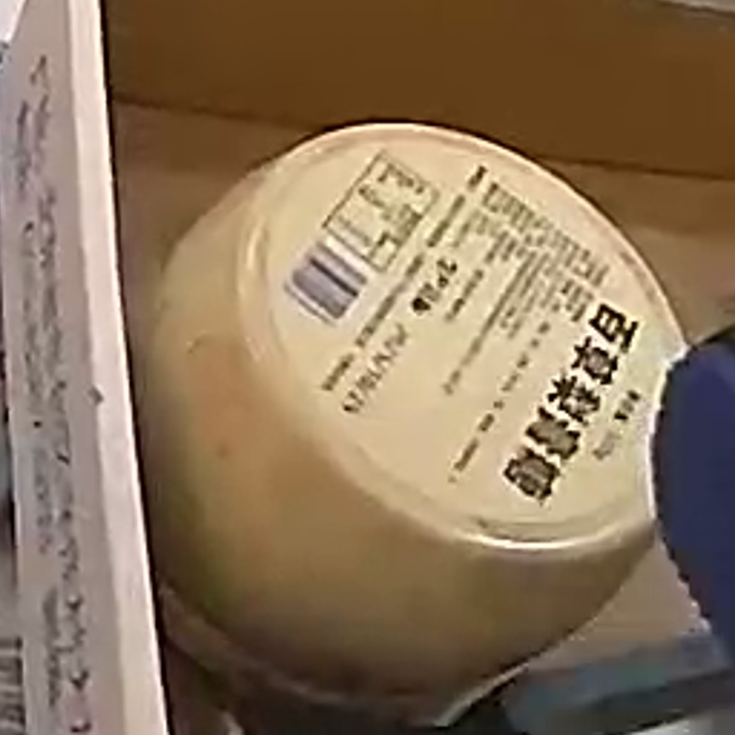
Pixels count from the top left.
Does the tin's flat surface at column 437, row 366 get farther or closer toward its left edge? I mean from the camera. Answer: Closer.
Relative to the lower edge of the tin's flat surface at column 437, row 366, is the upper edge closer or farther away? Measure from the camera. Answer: Farther away.
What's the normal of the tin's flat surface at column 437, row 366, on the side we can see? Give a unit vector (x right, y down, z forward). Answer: [0.44, -0.52, -0.73]
